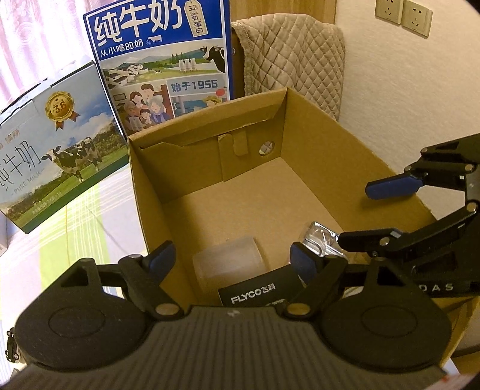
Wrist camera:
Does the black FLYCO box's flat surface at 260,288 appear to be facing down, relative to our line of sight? no
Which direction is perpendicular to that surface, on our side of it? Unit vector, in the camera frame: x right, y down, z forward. (-0.02, -0.61, -0.79)
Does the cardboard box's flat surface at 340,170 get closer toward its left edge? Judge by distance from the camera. no
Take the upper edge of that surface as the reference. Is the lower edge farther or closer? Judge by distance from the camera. farther
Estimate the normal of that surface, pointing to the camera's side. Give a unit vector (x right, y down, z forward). (-0.89, 0.39, -0.24)
